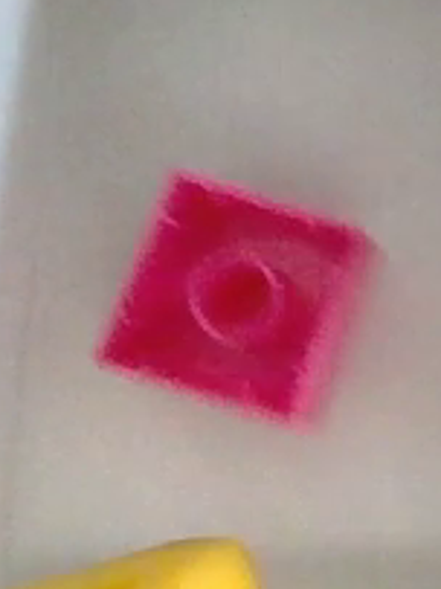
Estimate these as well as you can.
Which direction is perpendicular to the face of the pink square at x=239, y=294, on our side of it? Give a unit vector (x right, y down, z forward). (-0.06, -0.07, -1.00)
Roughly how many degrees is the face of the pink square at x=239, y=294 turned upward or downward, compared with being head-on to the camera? Up by 4 deg.
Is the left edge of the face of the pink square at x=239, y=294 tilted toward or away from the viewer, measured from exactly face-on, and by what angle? Away by 2 deg.
